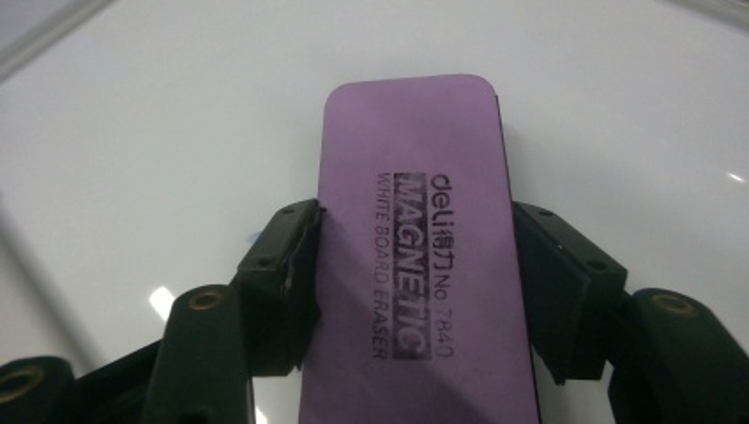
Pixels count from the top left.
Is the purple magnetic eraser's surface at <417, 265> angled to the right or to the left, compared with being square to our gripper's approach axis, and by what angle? 10 deg left.
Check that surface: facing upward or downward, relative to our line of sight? Up.
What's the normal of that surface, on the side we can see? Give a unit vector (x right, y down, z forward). [-0.12, -0.34, -0.93]
